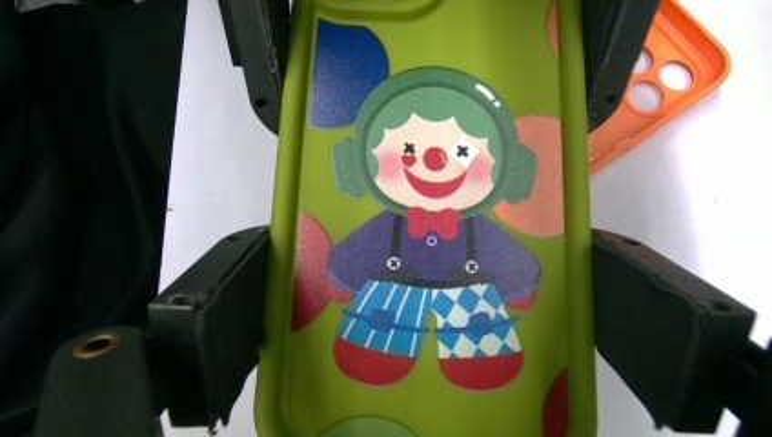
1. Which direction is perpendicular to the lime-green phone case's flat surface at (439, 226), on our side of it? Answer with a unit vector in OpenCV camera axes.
x=-0.02, y=-0.15, z=-0.99
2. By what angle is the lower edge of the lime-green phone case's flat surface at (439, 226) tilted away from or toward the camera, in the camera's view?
Toward by 7°
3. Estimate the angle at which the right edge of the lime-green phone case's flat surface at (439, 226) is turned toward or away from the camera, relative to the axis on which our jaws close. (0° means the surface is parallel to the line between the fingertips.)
Toward by 2°
